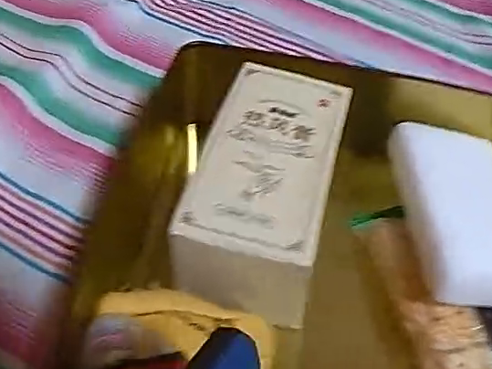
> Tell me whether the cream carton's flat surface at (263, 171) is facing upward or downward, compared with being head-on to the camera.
Up.
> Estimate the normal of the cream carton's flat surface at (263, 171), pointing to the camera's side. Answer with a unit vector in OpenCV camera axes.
(0.07, -0.63, -0.78)
